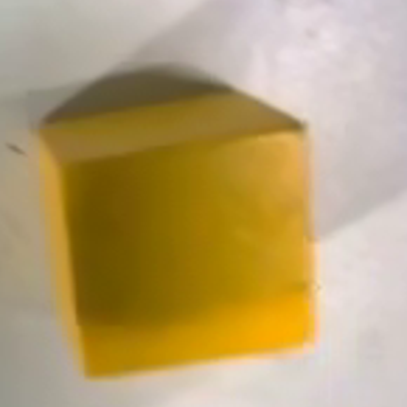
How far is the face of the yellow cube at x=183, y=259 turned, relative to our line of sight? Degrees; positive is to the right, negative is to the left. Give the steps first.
Normal (right, down, forward): [0.20, 0.22, -0.96]
Result: 11
